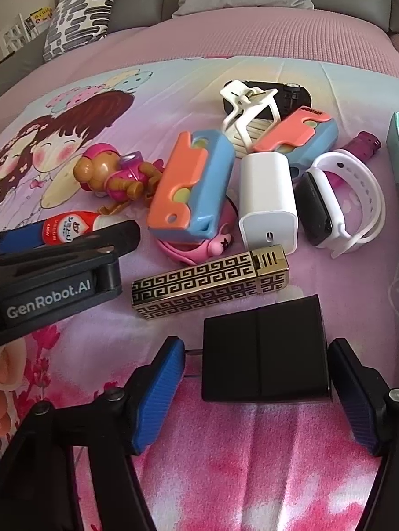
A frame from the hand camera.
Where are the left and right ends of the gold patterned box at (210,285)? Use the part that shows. (132,306) and (288,263)
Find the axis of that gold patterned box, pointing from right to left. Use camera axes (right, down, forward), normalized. (-0.95, 0.27, 0.15)
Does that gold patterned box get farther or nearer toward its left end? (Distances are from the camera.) Farther
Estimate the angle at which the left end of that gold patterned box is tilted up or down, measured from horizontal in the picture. 15 deg down
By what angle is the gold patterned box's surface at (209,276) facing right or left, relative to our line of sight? 15 deg left
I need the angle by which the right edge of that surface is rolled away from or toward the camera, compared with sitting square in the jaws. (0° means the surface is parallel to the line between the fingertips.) 5 deg toward
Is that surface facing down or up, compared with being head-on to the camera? Up
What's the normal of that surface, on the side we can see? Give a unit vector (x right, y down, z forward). (-0.26, -0.50, -0.83)
